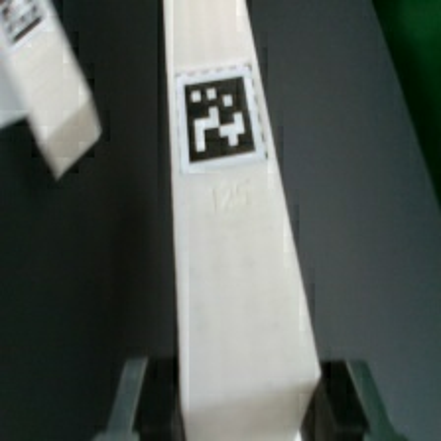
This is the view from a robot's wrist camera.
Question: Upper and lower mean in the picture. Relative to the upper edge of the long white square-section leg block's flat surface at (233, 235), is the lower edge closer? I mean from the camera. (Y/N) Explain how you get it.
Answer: Normal (right, down, forward): x=0.01, y=-0.55, z=-0.84
Result: Y

